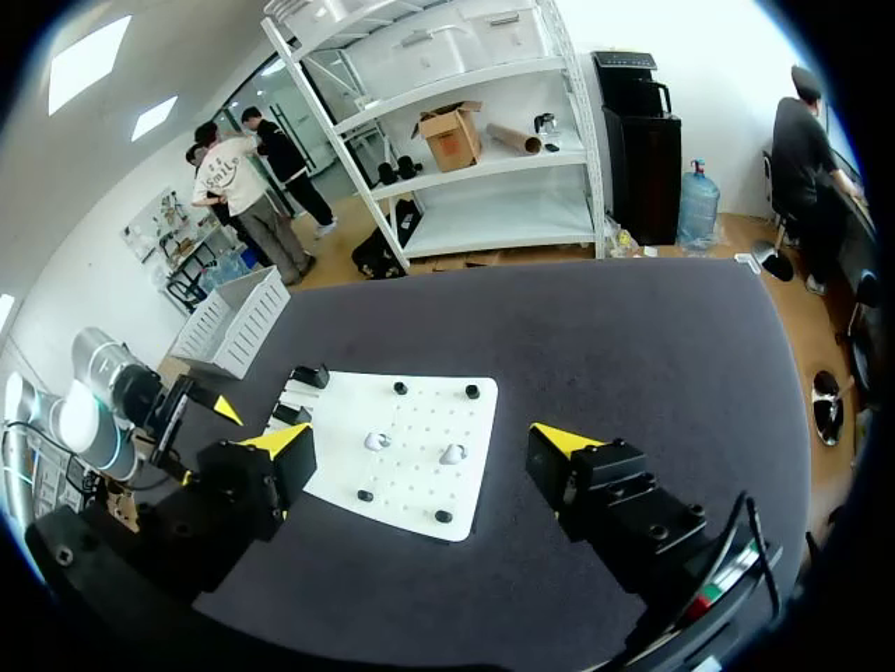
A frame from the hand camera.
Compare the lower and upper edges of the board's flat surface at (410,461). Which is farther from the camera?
upper
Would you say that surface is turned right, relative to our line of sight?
no
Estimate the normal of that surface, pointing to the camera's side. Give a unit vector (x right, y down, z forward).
x=-0.31, y=-0.61, z=-0.73
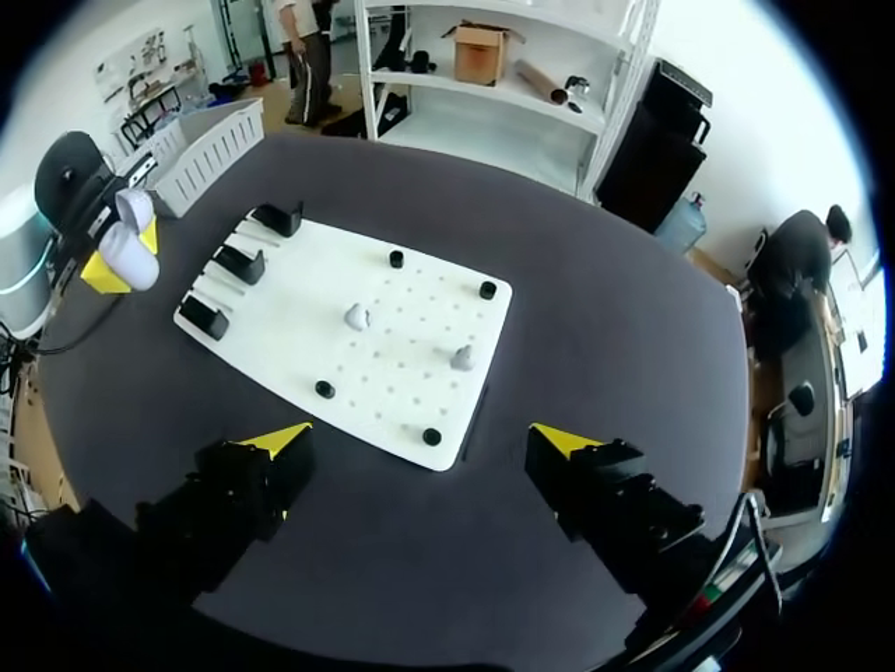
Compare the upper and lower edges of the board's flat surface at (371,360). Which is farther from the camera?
upper
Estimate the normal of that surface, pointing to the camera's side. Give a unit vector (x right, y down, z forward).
x=0.09, y=-0.40, z=-0.91
